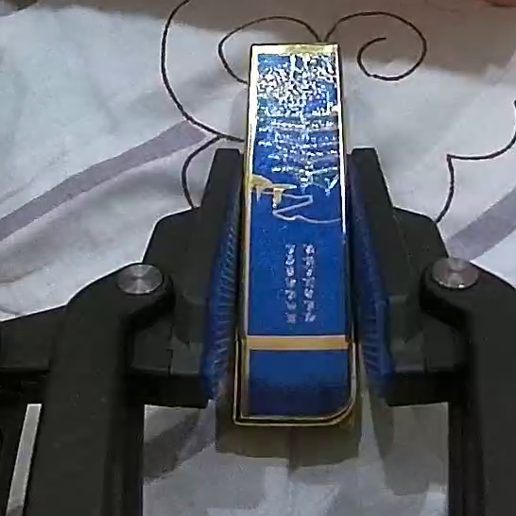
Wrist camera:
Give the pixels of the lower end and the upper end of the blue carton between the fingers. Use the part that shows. [292, 425] and [294, 44]
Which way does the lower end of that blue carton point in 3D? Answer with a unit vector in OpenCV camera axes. x=-0.03, y=0.97, z=-0.24
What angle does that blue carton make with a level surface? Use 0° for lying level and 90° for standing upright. 2 deg.
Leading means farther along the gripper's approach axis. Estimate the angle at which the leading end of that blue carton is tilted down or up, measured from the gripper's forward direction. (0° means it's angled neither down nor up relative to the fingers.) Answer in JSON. {"direction": "up", "degrees": 38}
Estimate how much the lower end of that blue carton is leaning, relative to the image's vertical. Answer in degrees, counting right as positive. 0
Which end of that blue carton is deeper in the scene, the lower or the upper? The upper end.
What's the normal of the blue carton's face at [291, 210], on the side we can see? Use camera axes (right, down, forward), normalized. x=-0.09, y=-0.27, z=-0.96
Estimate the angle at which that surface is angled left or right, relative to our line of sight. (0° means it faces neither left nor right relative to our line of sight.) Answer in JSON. {"direction": "left", "degrees": 2}
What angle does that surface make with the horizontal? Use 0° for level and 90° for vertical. 1 deg.
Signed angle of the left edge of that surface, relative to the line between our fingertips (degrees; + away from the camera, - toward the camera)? 2
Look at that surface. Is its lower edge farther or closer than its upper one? Closer.
